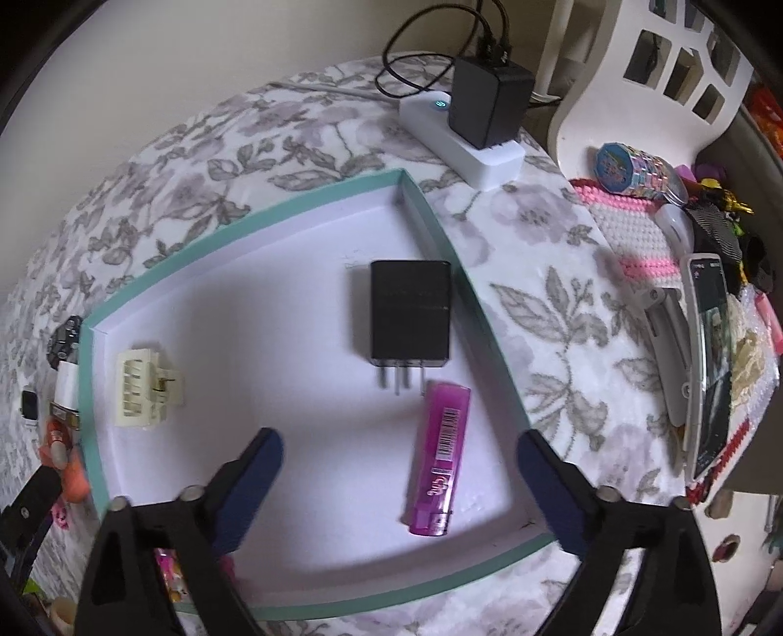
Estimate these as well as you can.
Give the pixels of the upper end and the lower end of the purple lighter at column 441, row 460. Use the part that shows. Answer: column 452, row 383 and column 427, row 536
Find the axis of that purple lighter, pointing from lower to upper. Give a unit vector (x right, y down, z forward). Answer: (0.16, -0.93, 0.34)
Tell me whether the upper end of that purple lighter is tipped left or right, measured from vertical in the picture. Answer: Right
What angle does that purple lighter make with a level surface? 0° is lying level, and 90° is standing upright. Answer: 0°
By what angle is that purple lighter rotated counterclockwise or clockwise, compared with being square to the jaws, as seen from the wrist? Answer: 10° clockwise
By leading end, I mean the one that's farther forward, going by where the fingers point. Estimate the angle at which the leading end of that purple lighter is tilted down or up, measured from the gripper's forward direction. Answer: 60° up
